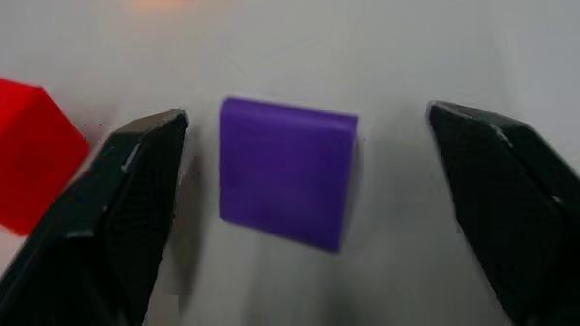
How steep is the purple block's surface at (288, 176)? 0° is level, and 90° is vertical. 59 deg
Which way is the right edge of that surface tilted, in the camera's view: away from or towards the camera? Towards the camera
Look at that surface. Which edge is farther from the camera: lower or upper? The lower edge
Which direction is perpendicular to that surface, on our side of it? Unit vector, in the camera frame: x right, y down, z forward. (-0.20, 0.45, -0.87)
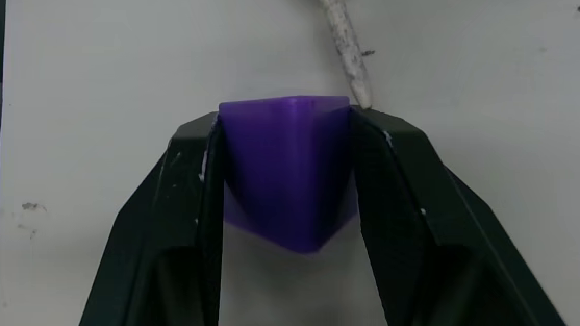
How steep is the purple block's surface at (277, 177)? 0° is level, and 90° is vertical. 31 deg
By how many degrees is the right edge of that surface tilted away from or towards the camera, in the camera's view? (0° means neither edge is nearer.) Towards the camera by 29 deg
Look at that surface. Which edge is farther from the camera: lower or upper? The lower edge
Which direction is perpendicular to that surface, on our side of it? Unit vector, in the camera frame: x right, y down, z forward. (-0.45, 0.20, -0.87)
